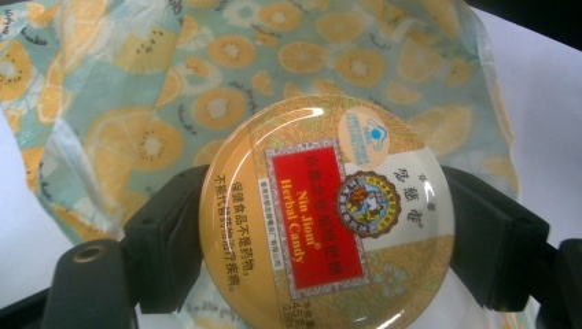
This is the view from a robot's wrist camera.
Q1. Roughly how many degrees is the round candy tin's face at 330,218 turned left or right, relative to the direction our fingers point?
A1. 2 degrees right

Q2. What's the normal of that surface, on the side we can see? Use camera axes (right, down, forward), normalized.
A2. [0.04, -0.19, -0.98]

